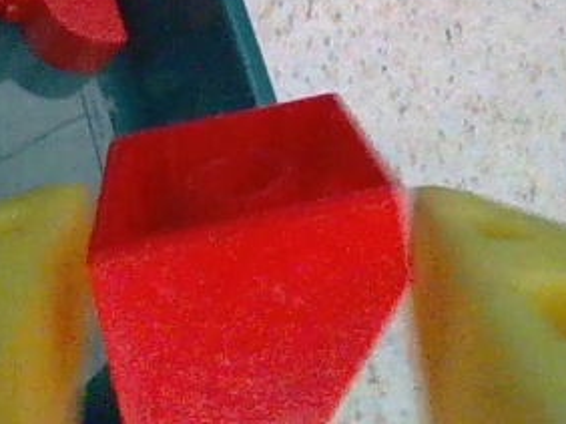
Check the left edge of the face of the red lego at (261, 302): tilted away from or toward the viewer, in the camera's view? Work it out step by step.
Normal (right, down, forward): (0.19, 0.64, -0.75)
Result: Toward the viewer
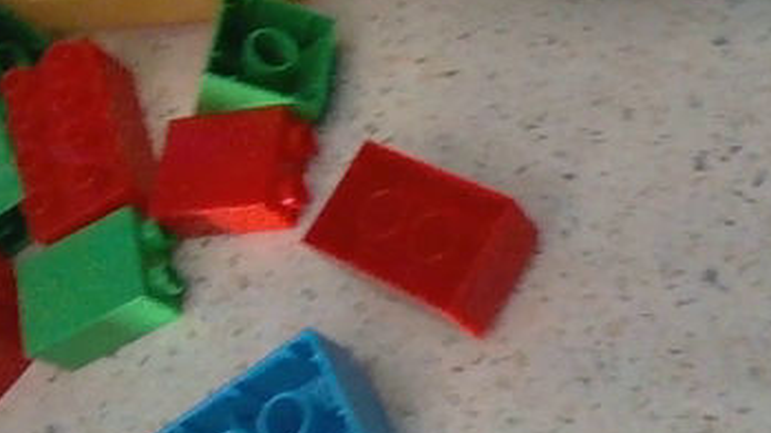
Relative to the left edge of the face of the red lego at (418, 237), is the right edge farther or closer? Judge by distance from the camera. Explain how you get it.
Normal (right, down, forward): (-0.43, -0.46, -0.78)
Result: Closer
